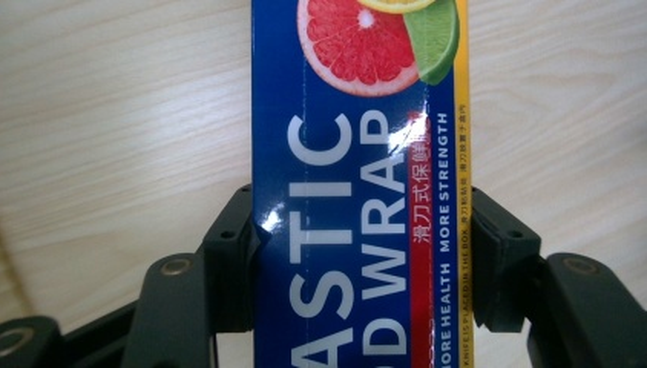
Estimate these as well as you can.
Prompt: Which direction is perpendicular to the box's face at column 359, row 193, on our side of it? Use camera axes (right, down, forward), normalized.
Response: x=0.01, y=-0.07, z=-1.00

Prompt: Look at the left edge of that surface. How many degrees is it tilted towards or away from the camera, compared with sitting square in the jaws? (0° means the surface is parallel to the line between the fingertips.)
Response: 0°

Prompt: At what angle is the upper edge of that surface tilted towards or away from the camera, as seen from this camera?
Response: 2° away

